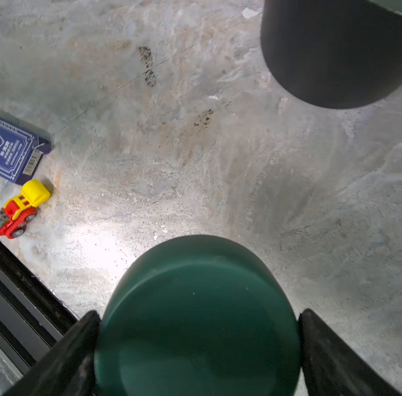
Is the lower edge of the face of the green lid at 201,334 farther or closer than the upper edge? farther
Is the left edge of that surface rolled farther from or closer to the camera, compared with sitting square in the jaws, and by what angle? closer by 2 degrees
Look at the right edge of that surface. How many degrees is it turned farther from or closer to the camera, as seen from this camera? farther by 3 degrees
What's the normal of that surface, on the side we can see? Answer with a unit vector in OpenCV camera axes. x=0.05, y=0.12, z=-0.99
